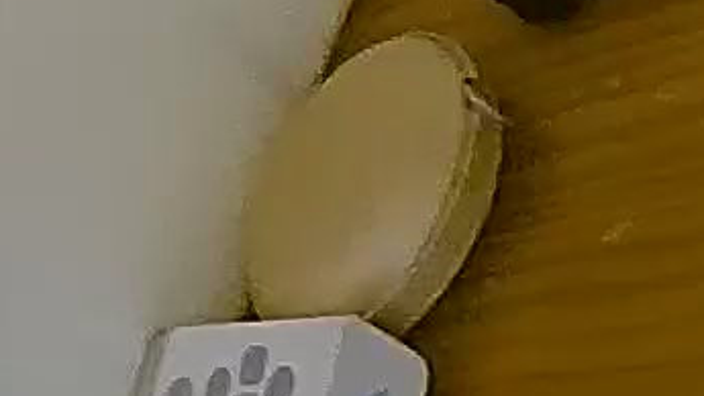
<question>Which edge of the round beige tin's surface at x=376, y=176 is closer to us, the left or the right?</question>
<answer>the right edge</answer>
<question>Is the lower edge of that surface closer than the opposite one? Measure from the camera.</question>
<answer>yep</answer>
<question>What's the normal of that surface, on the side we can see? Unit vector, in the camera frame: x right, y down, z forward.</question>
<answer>(-0.66, -0.44, -0.61)</answer>
